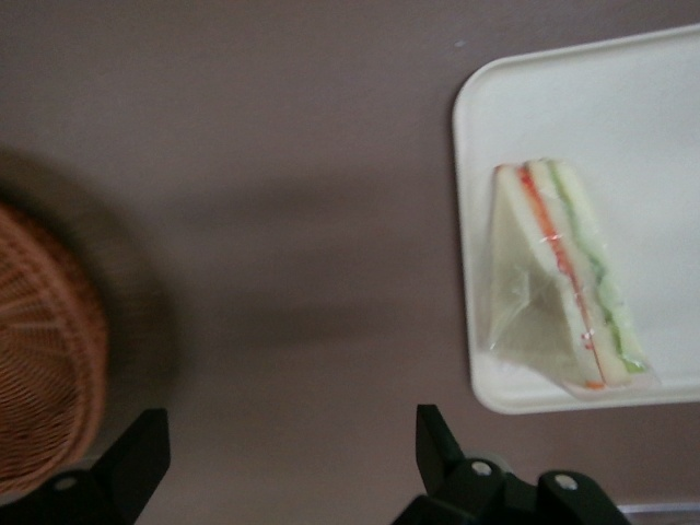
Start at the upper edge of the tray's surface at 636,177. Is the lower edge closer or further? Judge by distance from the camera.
Further
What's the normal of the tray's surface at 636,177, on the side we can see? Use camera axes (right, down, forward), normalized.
x=-0.09, y=0.30, z=-0.95
